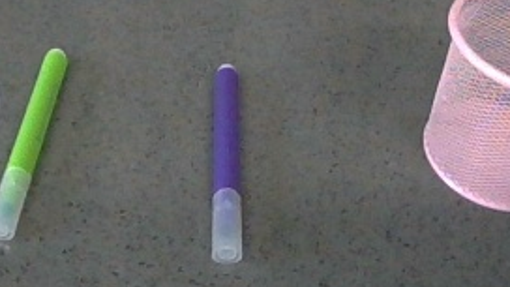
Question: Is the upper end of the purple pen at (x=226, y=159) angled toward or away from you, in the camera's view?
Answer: Away.

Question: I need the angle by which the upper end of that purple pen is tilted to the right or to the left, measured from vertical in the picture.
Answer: 0°.

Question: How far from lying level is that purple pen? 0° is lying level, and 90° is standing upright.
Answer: 0°.

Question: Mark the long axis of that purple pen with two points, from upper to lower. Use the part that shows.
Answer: (x=226, y=64) and (x=226, y=261)

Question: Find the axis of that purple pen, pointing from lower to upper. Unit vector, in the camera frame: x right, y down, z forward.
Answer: [-0.03, -0.72, 0.69]

